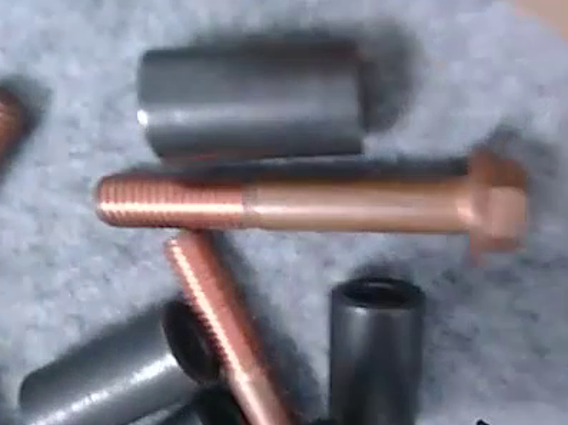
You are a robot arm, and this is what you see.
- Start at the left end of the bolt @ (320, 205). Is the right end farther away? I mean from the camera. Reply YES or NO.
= NO
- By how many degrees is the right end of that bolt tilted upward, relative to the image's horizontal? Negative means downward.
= 0
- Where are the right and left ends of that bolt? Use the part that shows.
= (527, 205) and (96, 205)
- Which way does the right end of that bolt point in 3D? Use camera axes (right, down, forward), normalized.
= (0.97, -0.02, -0.25)
